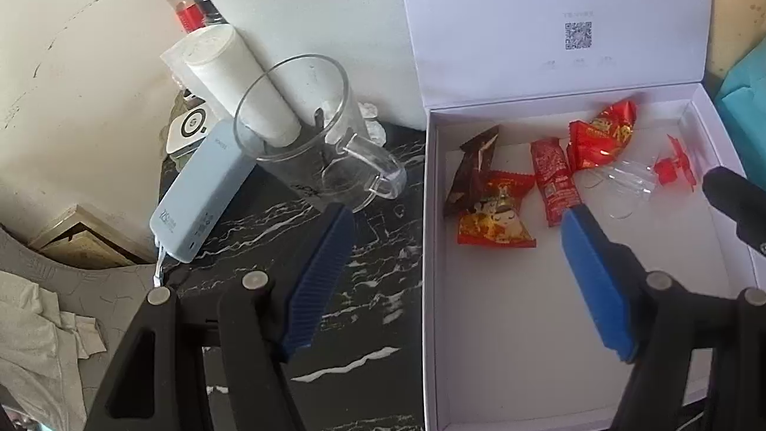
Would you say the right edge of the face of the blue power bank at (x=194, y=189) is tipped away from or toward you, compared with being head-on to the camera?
toward me
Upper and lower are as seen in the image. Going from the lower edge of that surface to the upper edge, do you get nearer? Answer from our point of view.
nope
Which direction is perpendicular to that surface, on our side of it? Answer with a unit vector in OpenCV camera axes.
(-0.26, -0.35, -0.90)
